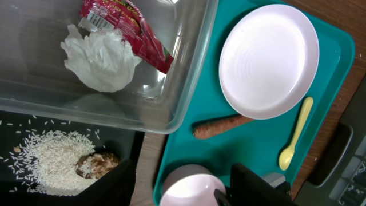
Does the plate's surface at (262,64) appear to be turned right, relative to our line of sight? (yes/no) Yes
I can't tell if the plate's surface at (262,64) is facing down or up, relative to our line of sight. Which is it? Down
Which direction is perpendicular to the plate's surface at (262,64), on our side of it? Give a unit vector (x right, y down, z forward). [0.21, 0.29, -0.93]
